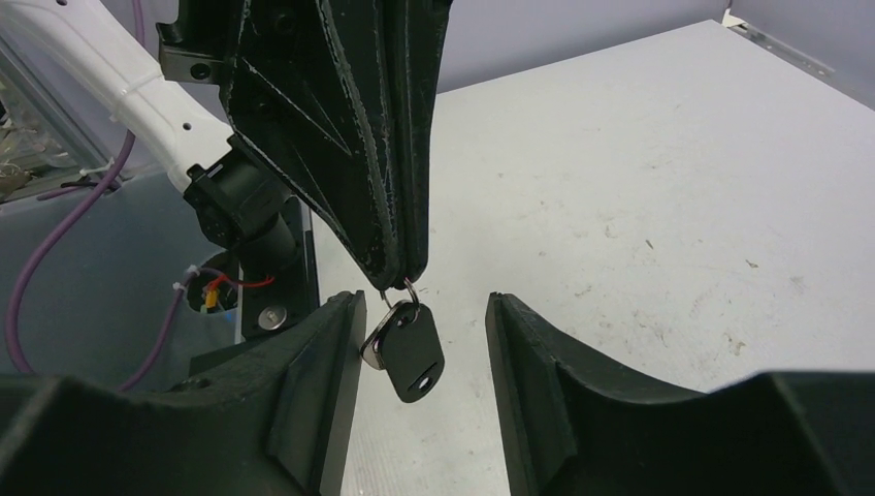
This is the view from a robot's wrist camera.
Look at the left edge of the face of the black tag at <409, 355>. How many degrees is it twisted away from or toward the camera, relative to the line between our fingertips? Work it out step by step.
Normal (right, down, forward): (0.60, 0.21, -0.77)
Line between the fingertips: (1.00, 0.00, 0.01)
Result: 36 degrees toward the camera
